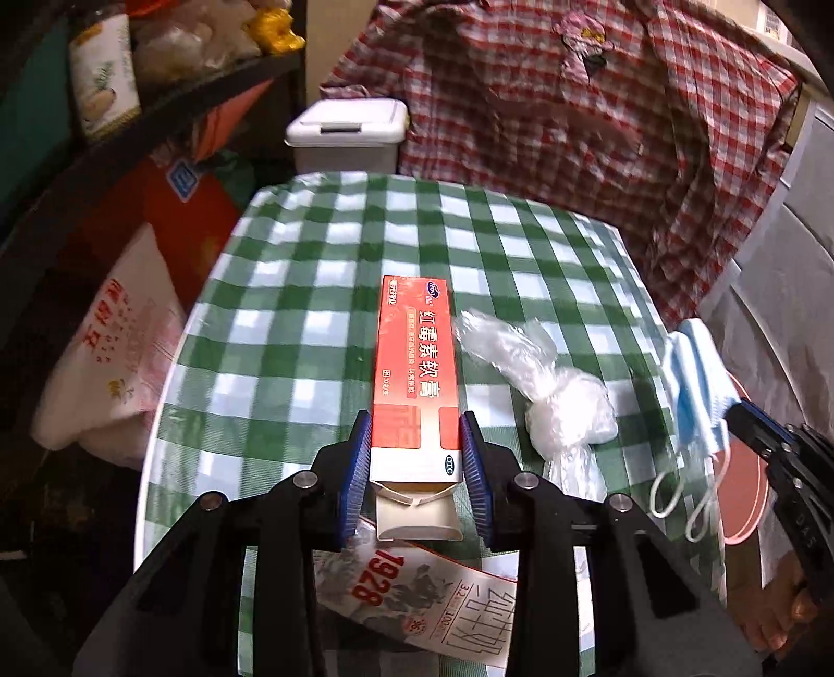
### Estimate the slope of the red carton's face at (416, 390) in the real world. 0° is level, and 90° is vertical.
2 degrees.

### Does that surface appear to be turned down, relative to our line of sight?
No.

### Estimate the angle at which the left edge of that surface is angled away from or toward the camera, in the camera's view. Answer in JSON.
{"direction": "toward", "degrees": 7}

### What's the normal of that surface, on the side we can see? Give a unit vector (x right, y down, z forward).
x=0.12, y=-0.59, z=-0.80

